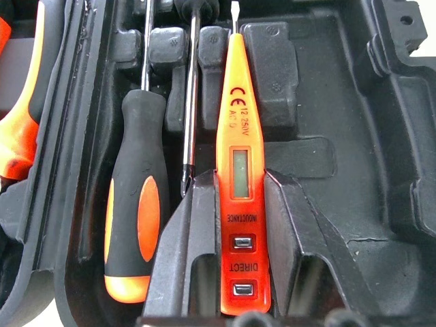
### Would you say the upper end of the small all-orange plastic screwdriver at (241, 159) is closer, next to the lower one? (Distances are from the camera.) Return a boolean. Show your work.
Ends: upper (235, 1); lower (246, 315)
Axis, lower to upper (right, down, forward): (-0.01, -0.95, 0.31)
Result: false

